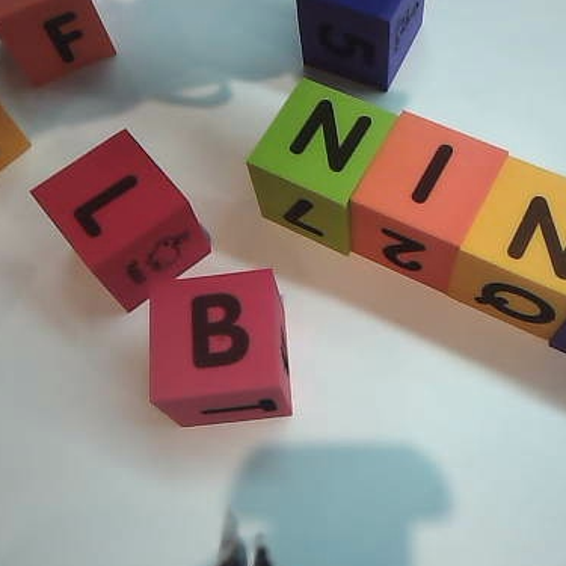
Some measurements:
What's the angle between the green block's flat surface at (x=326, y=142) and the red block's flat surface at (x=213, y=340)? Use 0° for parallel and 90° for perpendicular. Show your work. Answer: Normal (right, down, forward): [-0.12, -0.39, -0.91]
Other normal: [-0.10, -0.40, -0.91]
Result: 1°
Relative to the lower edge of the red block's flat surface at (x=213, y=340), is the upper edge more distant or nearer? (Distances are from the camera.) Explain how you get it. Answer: Normal (right, down, forward): [-0.10, -0.40, -0.91]
Result: more distant
